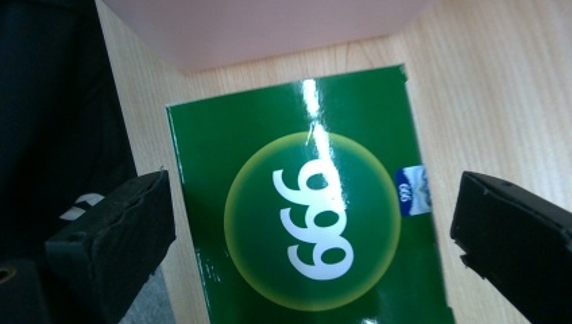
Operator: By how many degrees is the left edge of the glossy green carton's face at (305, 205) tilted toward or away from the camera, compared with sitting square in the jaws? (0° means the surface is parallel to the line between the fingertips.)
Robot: 2° toward.
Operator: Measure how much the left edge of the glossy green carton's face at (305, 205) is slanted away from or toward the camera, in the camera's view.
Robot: 6° toward.
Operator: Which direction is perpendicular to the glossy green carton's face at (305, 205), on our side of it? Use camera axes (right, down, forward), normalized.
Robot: [0.04, -0.01, -1.00]
